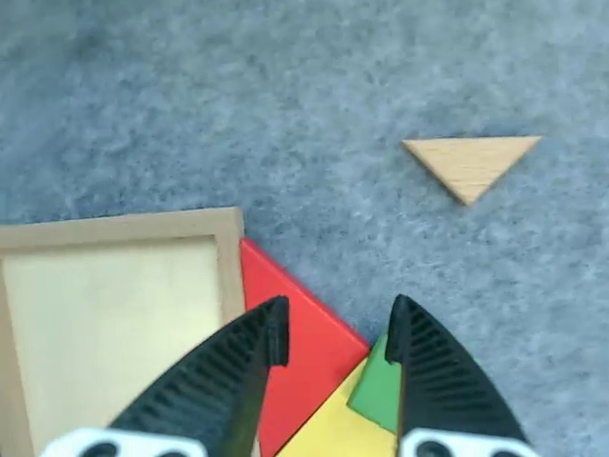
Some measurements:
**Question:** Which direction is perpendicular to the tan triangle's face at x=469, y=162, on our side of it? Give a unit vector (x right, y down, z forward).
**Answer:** [-0.10, 0.08, -0.99]

